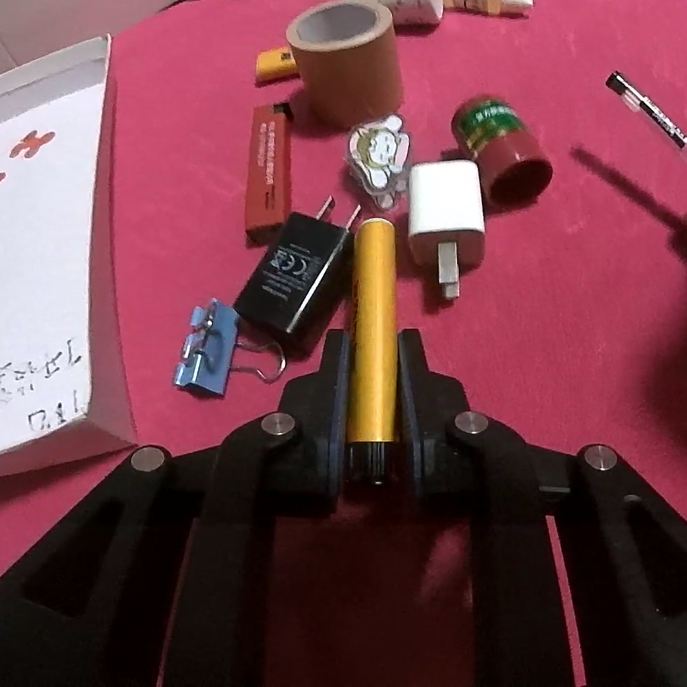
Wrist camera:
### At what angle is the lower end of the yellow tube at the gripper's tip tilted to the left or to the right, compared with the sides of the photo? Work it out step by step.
Ends: lower (370, 485); upper (376, 217)
Result: left by 1 degree

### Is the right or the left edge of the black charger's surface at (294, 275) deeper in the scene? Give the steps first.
Normal (right, down, forward): [-0.18, -0.31, -0.93]
Result: left

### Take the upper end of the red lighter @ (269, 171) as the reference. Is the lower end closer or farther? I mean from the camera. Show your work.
Ends: lower (265, 242); upper (275, 101)
Axis, upper to lower (right, down, forward): [0.08, 0.93, -0.35]
Result: closer

